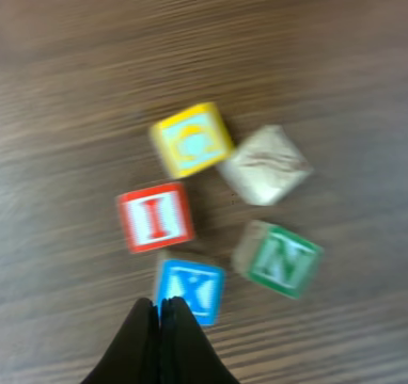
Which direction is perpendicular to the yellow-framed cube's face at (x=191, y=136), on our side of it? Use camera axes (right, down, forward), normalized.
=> (0.15, 0.03, -0.99)
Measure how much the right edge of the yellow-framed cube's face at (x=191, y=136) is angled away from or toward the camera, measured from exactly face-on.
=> 6° away from the camera
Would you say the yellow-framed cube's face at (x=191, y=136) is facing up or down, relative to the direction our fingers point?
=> up
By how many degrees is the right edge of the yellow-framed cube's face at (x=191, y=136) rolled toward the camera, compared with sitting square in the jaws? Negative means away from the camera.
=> -2
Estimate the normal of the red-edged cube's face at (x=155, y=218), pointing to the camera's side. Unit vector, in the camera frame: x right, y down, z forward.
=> (0.16, 0.04, -0.99)
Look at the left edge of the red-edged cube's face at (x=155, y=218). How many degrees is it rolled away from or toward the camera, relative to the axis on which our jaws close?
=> 2° toward the camera
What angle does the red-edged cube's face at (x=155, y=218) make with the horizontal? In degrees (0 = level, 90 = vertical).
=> 2°
